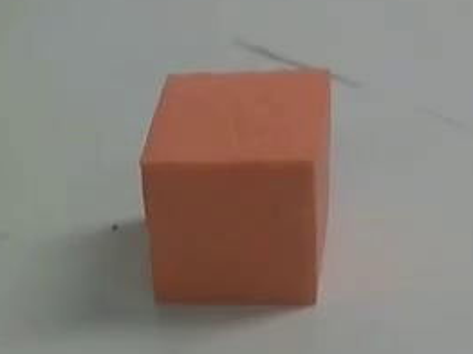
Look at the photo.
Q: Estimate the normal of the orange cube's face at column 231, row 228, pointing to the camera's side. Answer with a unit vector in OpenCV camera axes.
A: [-0.08, 0.56, -0.82]
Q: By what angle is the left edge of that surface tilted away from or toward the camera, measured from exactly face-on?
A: 6° away
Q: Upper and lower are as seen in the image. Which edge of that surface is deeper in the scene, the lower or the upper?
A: Lower
